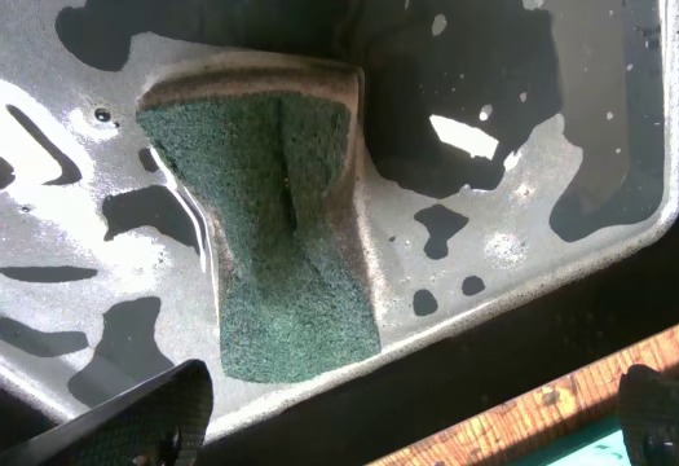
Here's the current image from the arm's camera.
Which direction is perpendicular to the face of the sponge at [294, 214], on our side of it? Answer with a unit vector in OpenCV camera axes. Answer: [0.18, 0.47, -0.87]
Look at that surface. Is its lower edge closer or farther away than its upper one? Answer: Farther away.
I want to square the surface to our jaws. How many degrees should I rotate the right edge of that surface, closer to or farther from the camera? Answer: Turn it closer to the camera by 19°.
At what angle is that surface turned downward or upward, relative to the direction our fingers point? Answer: Down by 4°.
